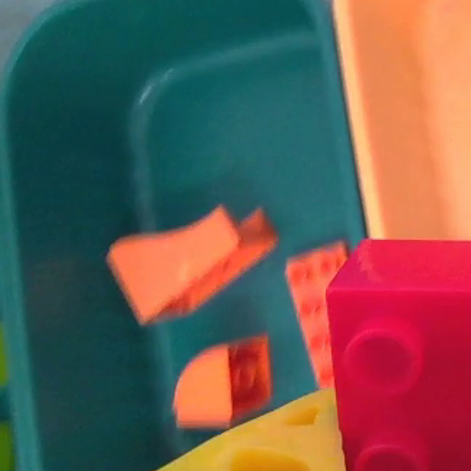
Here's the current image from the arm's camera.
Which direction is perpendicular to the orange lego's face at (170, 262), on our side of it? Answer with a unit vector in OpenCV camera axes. (-0.59, 0.03, -0.81)
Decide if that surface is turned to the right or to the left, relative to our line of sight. left
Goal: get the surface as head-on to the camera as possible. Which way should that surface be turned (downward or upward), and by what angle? turn it up by 5°
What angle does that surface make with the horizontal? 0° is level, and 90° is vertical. 2°
